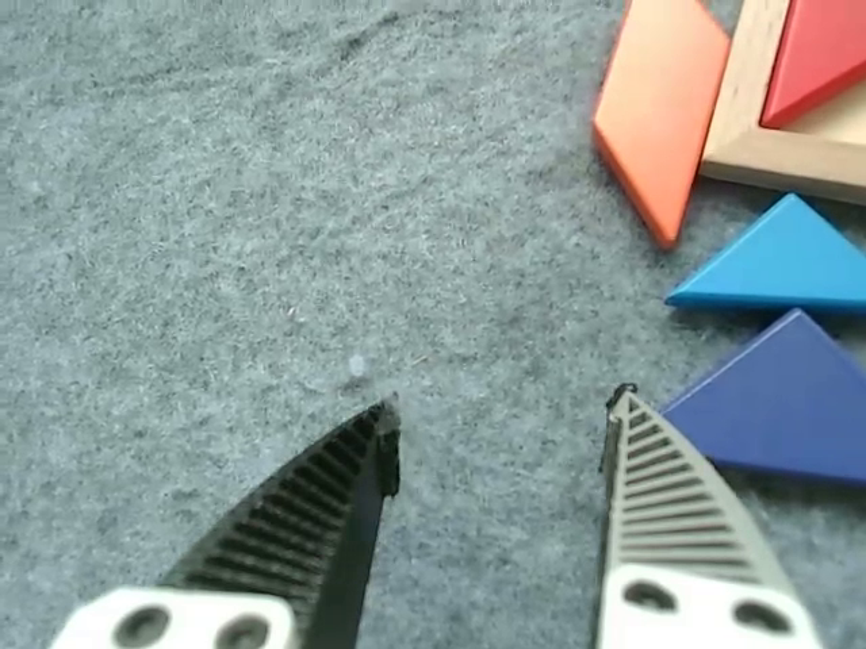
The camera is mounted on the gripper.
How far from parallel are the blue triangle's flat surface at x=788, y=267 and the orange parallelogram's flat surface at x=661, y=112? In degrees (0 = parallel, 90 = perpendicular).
2 degrees

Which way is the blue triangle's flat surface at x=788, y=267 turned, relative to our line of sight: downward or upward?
Up

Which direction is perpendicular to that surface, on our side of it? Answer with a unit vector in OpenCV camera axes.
[-0.26, -0.20, -0.95]

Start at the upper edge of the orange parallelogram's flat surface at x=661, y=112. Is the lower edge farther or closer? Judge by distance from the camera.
Closer

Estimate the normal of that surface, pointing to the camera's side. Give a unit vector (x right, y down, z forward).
[-0.23, -0.17, -0.96]

